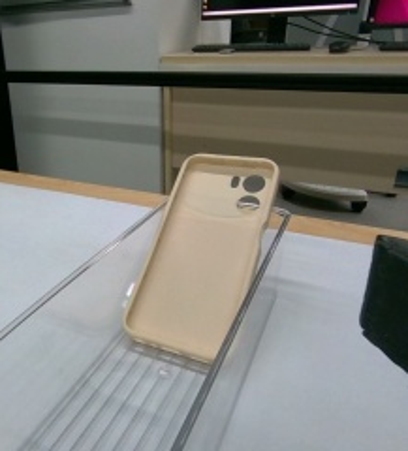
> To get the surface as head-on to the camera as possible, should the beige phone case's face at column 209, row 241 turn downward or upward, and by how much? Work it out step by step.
Normal (right, down, forward): x=-0.12, y=-0.55, z=-0.82
Result: Turn it 32° down
